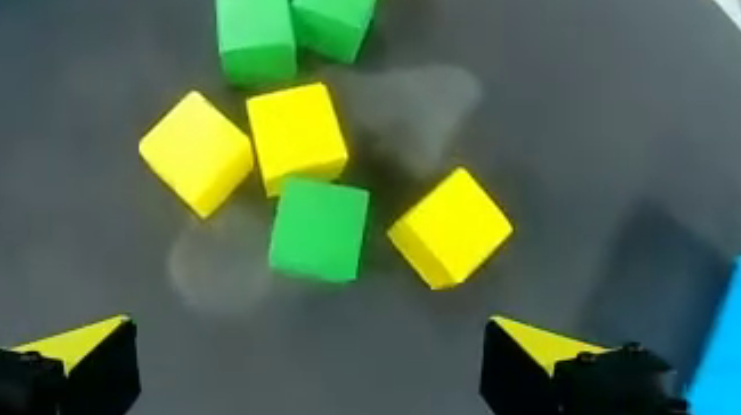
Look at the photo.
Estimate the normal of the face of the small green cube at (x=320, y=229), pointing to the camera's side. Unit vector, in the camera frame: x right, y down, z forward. [0.15, -0.21, -0.97]
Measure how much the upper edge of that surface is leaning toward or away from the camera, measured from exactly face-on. away from the camera by 10°
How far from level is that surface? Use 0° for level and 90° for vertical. 1°
